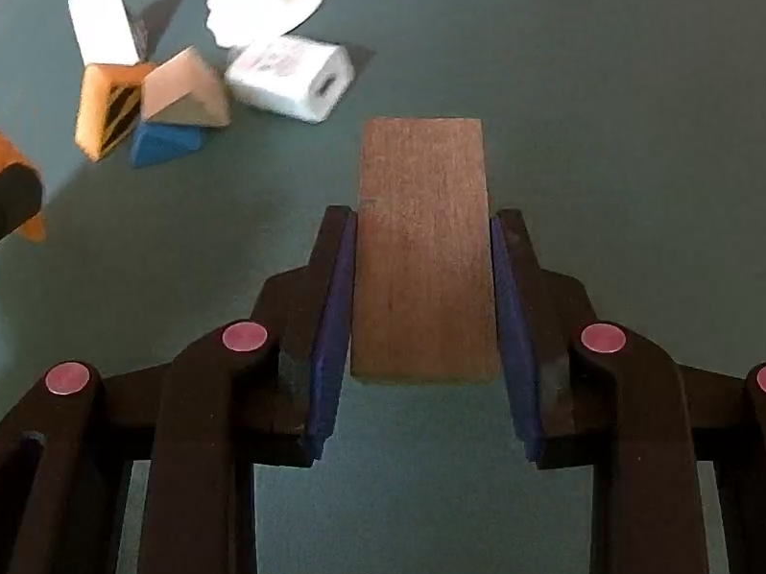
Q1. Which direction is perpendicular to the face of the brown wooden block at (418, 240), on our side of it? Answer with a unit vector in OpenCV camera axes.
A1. x=-0.11, y=-0.34, z=-0.93

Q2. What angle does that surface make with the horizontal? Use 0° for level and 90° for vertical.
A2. 11°

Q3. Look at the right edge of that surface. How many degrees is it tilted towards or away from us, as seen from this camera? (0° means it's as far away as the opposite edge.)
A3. towards by 3°

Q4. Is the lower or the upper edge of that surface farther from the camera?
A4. upper

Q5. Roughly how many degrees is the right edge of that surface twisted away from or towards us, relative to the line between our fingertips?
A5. towards by 3°

